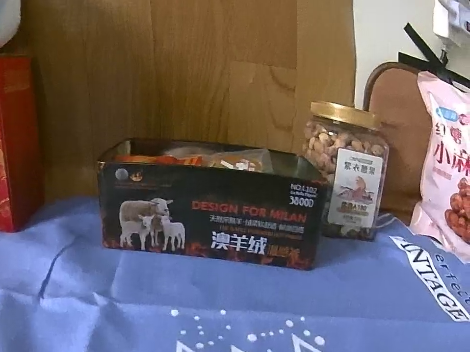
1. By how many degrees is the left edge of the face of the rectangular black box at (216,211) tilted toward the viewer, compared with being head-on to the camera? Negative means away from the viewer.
0
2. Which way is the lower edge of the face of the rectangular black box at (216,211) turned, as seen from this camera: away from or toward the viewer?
away
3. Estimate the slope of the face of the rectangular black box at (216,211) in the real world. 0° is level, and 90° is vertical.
87 degrees
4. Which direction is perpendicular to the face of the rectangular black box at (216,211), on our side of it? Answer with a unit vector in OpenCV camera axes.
(0.06, 0.24, -0.97)
